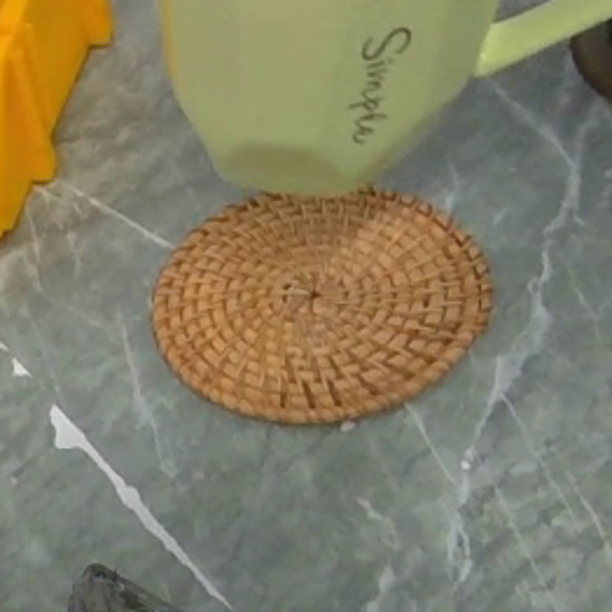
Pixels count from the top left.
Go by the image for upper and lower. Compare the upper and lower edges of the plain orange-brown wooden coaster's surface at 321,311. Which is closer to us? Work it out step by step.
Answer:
Normal (right, down, forward): [-0.03, -0.64, -0.77]
Result: Lower
